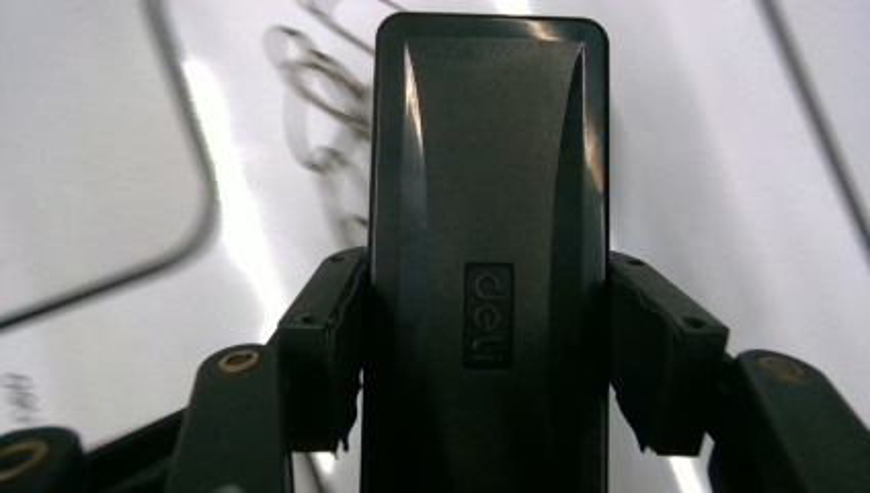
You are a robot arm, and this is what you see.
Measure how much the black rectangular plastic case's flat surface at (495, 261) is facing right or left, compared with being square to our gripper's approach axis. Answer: 2° left
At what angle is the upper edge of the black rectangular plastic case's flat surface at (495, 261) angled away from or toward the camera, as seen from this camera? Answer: 2° away
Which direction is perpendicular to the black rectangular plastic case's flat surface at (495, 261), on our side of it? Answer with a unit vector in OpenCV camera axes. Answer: (-0.02, -0.07, -1.00)
